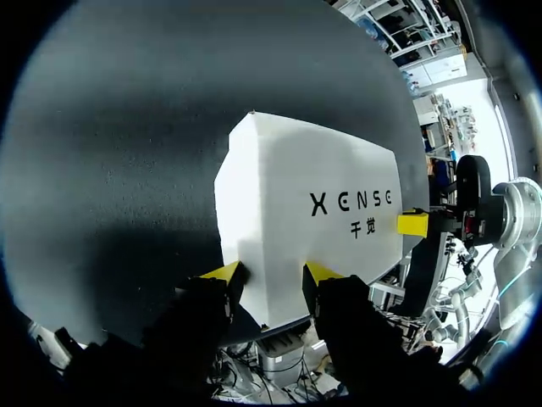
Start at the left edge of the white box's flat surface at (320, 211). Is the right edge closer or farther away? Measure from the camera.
farther away
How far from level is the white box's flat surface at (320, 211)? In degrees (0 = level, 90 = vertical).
1 degree
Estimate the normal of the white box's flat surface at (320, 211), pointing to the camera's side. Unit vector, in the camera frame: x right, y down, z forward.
x=0.45, y=-0.01, z=-0.89
